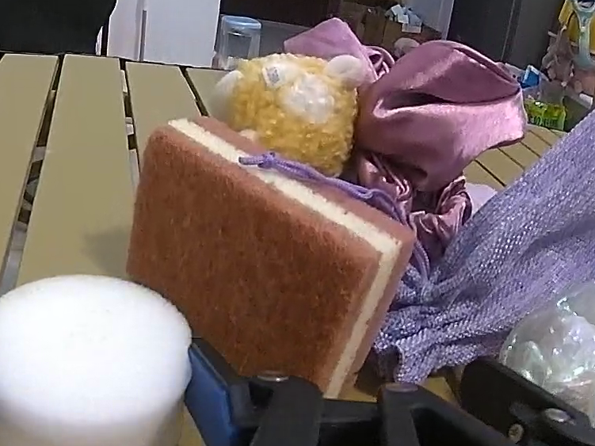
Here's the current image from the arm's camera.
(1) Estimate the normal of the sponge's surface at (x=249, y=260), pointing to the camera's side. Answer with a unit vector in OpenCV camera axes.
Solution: [-0.56, 0.18, -0.81]
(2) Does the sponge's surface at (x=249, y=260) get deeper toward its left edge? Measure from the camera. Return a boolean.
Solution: true
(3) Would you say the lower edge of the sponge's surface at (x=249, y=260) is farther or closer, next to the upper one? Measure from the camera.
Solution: farther
